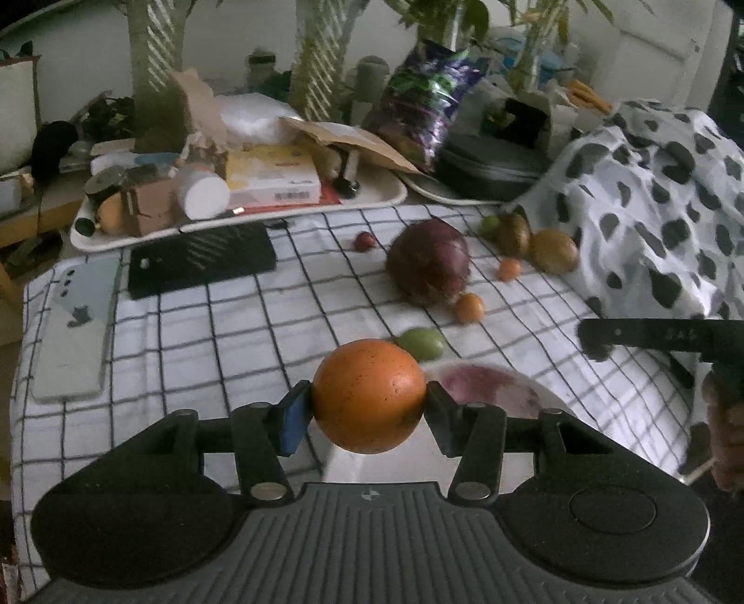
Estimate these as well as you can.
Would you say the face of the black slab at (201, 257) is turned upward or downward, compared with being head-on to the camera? up
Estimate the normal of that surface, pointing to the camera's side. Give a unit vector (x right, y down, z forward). [0.25, -0.62, -0.75]
